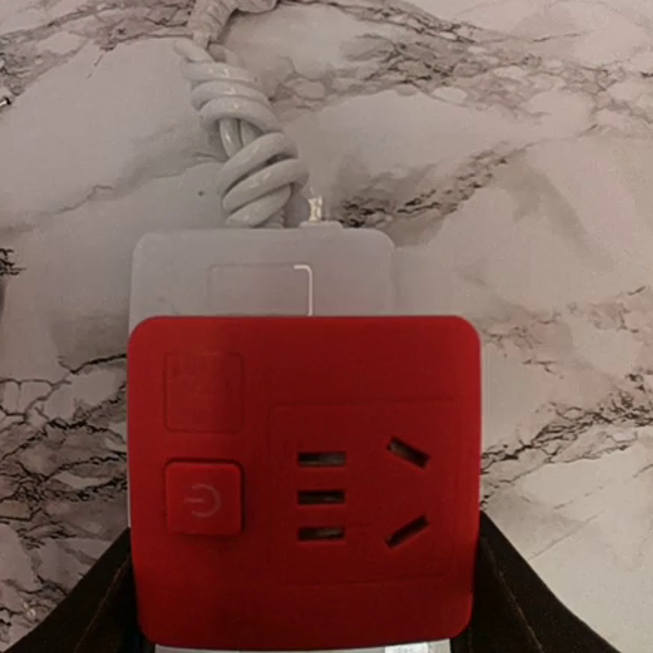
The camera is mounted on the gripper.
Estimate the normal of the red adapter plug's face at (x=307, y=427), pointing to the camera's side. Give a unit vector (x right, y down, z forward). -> (0.10, -0.11, -0.99)
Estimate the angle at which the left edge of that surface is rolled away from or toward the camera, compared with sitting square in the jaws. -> Toward by 1 deg.
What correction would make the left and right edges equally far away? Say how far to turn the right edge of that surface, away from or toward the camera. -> Turn it toward the camera by 4 deg.
